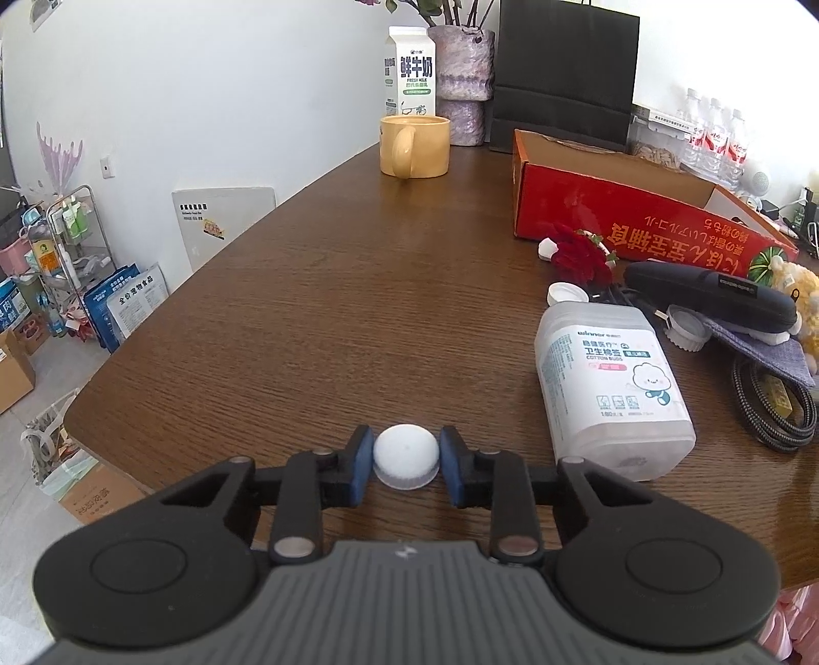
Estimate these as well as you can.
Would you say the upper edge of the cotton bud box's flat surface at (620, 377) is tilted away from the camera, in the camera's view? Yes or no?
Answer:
Yes.
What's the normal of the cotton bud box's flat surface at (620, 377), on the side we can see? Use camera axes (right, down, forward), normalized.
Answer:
[-0.01, -0.72, -0.69]
